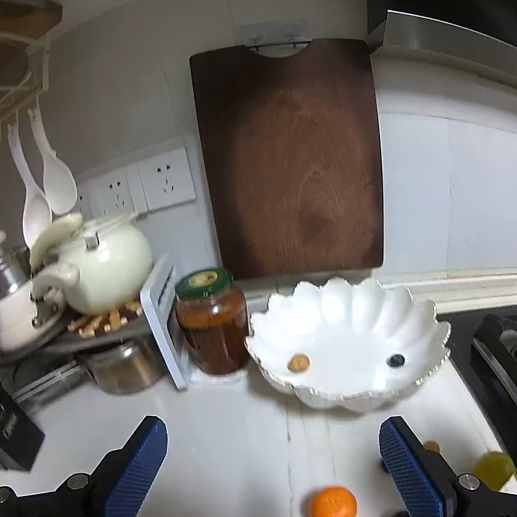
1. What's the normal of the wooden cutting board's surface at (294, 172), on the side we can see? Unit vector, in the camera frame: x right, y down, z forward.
[-0.05, 0.33, -0.94]
